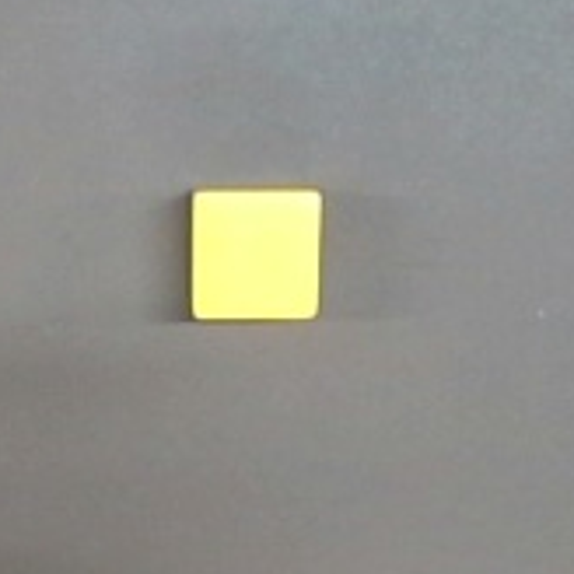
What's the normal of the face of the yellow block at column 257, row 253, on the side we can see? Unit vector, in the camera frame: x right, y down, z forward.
[0.07, 0.03, -1.00]

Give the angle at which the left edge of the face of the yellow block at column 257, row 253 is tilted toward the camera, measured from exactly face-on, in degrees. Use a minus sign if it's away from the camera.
3

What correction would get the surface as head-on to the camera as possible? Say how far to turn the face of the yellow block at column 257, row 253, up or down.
0°

